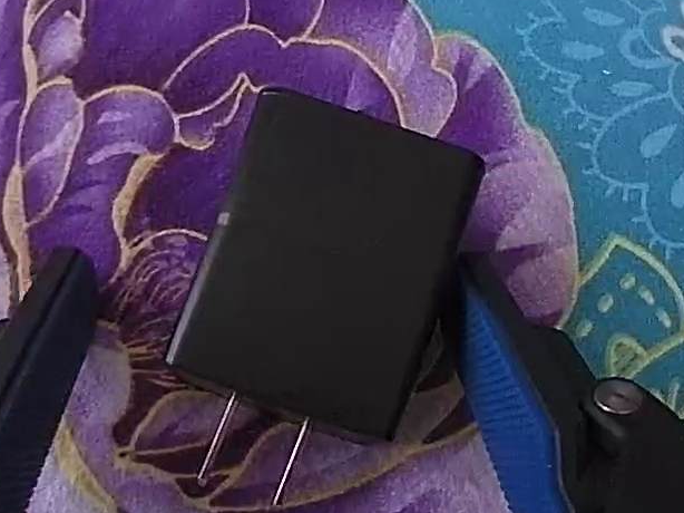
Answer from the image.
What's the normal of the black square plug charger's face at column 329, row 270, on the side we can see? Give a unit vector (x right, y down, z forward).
[0.12, -0.22, -0.97]
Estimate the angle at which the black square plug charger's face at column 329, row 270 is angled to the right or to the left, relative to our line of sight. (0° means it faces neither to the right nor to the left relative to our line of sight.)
6 degrees right
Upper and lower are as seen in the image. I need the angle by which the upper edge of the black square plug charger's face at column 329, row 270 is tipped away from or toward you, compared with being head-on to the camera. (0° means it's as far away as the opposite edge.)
12 degrees away
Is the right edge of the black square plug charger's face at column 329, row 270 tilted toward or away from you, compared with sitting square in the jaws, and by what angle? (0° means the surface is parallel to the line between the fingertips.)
0 degrees
